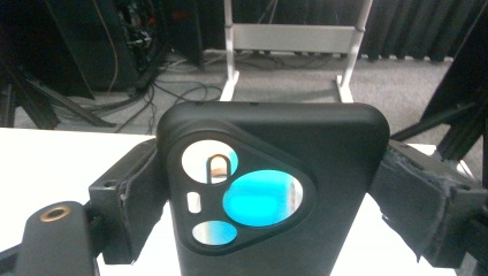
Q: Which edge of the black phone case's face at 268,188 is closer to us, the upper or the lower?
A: Upper
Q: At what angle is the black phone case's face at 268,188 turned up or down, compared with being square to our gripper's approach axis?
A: Down by 7°
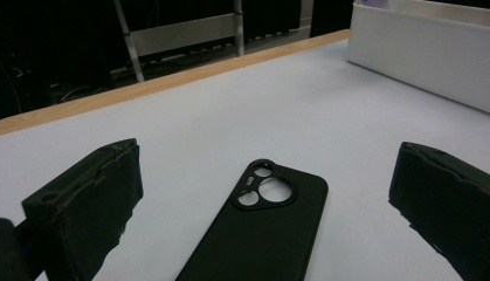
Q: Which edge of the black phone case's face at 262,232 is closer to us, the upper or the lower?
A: Lower
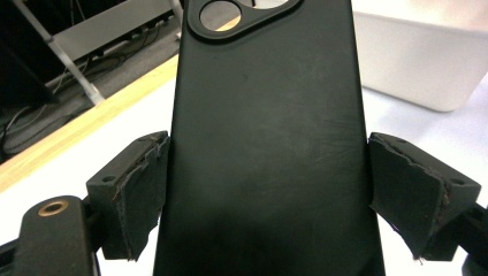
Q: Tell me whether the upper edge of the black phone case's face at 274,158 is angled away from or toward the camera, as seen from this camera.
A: Away
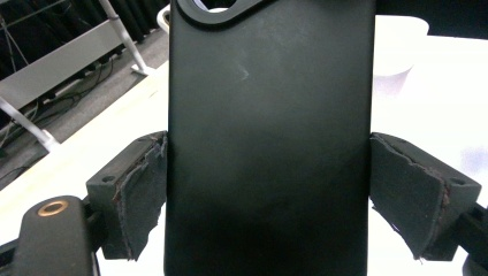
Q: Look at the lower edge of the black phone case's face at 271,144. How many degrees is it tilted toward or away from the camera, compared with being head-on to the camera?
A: Toward by 3°
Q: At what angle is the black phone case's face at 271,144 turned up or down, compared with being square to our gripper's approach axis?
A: Up by 22°
